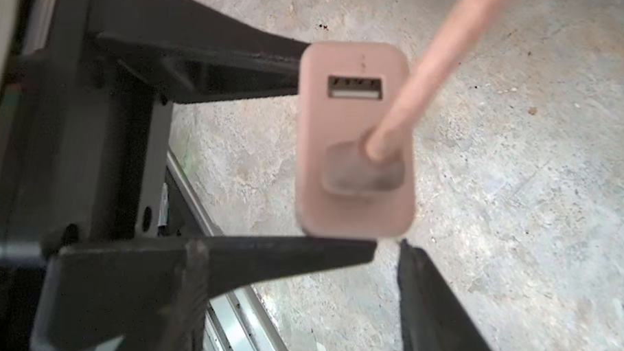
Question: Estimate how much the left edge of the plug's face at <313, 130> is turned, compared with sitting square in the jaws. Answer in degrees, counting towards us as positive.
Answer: -2

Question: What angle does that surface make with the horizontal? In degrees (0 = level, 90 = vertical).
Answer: 47°

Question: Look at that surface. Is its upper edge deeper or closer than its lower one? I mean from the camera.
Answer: deeper

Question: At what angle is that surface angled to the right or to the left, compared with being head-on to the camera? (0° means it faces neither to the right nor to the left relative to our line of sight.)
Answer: 0°

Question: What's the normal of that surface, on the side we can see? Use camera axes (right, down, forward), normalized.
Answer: x=0.00, y=-0.11, z=-0.99

